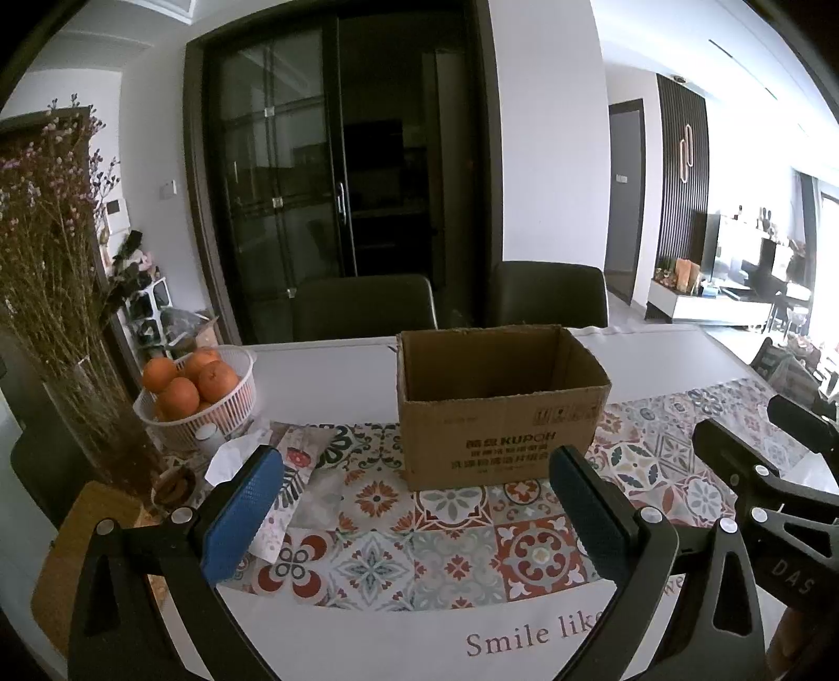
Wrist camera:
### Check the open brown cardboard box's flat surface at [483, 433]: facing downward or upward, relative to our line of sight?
Downward.

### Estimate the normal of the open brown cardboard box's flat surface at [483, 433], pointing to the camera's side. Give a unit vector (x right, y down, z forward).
[0.03, 0.49, -0.87]

